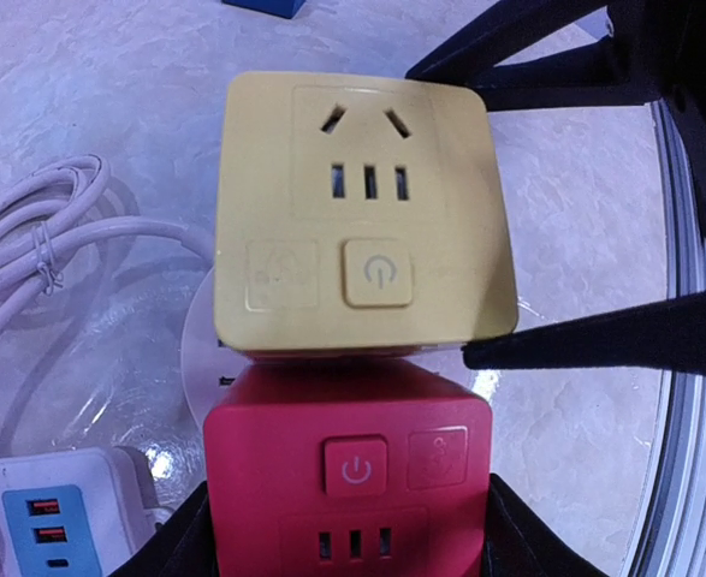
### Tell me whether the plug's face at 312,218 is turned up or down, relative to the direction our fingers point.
up

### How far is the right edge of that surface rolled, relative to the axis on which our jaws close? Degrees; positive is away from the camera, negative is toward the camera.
9

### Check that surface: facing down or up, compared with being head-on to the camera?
up

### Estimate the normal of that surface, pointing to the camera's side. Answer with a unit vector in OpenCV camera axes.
x=0.17, y=-0.19, z=-0.97

